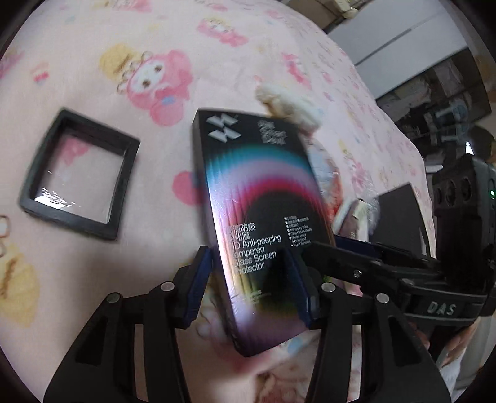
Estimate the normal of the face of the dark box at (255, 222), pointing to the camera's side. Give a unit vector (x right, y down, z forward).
(0.41, -0.31, -0.86)
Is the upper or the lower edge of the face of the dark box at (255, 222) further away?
upper
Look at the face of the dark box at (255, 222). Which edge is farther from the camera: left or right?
right
